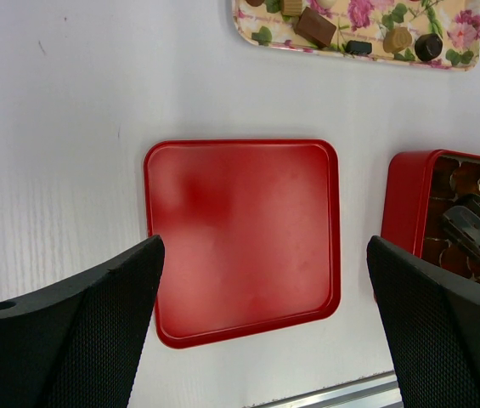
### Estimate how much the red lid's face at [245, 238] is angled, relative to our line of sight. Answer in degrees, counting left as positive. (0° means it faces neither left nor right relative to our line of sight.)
-16

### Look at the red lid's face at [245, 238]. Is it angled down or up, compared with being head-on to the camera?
down

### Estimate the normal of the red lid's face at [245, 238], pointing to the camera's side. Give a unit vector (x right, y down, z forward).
[0.26, 0.09, -0.96]

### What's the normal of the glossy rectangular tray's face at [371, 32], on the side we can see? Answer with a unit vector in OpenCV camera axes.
[0.26, 0.12, -0.96]

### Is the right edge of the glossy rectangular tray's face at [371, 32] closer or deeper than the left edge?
deeper

